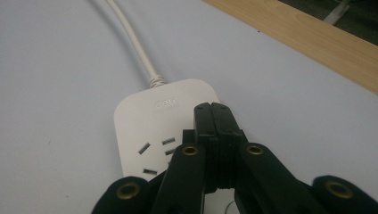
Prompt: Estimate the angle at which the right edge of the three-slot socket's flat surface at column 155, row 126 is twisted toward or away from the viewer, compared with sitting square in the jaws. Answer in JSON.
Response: {"direction": "none", "degrees": 0}

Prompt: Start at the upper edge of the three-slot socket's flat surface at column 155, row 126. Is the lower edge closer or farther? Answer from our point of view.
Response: closer

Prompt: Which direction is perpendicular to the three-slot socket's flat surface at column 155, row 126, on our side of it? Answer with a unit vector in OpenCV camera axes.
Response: x=0.01, y=-0.49, z=-0.87

